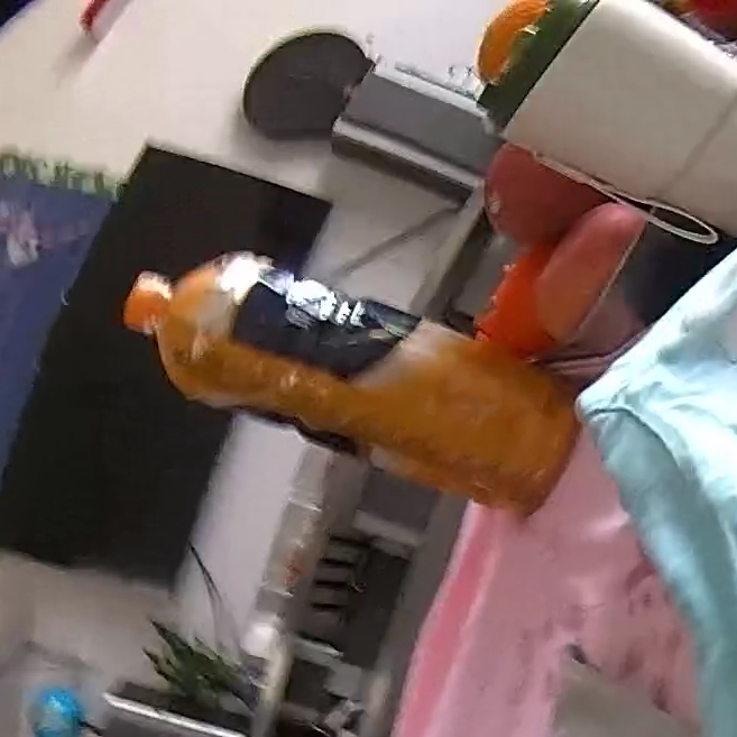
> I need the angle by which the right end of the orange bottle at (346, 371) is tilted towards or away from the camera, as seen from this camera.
4° towards the camera
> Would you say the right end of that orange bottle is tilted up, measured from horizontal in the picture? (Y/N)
N
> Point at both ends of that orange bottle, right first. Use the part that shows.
(562, 468) and (133, 286)
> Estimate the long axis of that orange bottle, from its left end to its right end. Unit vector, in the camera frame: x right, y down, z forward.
(0.90, 0.43, -0.04)
